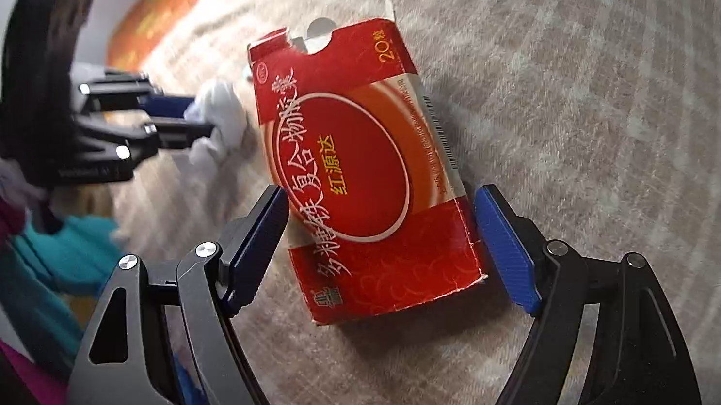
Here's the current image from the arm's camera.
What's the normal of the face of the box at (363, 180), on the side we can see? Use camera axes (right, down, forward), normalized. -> x=-0.17, y=-0.05, z=-0.98
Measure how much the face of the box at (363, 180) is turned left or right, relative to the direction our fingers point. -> Left by 8°
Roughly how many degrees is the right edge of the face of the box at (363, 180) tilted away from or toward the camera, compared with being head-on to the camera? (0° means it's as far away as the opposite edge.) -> Toward by 9°
